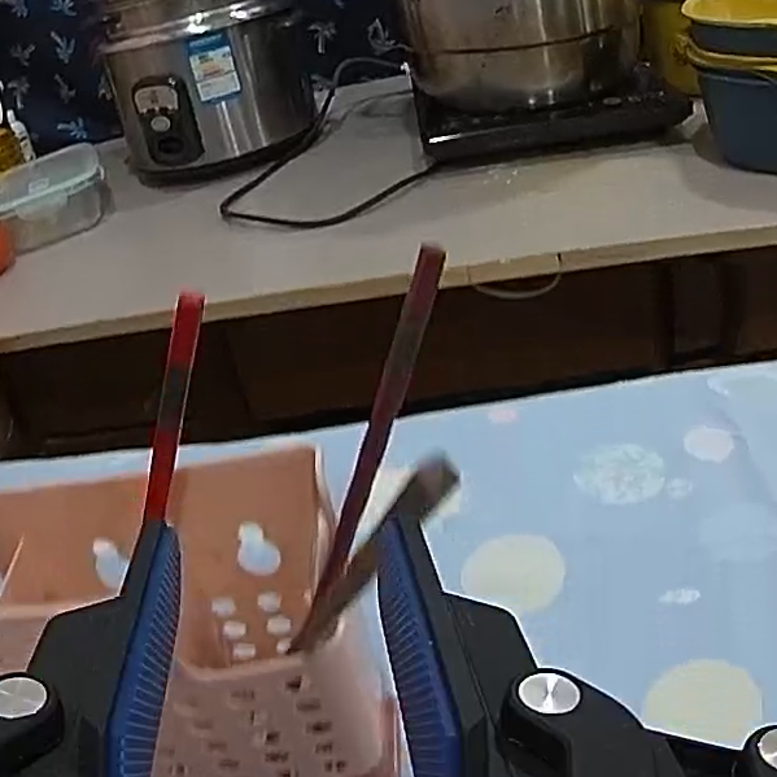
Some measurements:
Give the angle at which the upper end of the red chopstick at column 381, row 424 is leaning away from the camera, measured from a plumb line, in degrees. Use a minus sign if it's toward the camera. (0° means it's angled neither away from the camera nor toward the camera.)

13

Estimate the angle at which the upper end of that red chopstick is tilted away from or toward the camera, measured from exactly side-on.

20 degrees toward the camera

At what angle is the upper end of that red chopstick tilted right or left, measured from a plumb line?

30 degrees right

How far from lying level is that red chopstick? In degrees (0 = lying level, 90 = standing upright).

58 degrees

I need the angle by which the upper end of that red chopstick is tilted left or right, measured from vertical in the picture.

18 degrees right

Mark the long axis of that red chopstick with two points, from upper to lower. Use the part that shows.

column 436, row 244 and column 321, row 602

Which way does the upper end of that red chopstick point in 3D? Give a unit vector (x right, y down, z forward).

x=0.29, y=-0.91, z=-0.29

